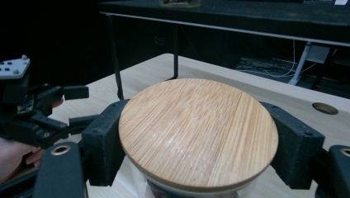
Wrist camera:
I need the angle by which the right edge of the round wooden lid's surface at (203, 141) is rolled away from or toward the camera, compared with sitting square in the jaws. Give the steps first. Normal (right, down, forward): x=0.02, y=-0.80, z=-0.60
Line between the fingertips: x=1.00, y=0.01, z=0.01
Result: 0°.
